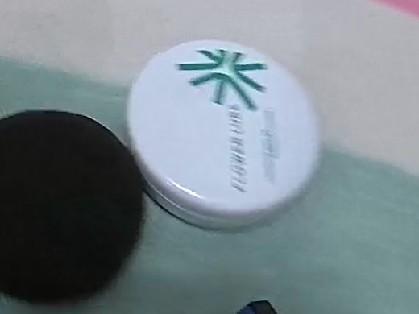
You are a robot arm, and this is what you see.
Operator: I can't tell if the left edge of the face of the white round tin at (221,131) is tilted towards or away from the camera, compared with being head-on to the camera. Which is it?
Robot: Towards
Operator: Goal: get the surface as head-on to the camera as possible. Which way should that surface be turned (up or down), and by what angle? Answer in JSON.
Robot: {"turn": "down", "degrees": 28}
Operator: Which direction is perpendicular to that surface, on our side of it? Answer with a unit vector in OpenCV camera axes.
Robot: [0.20, -0.41, -0.89]
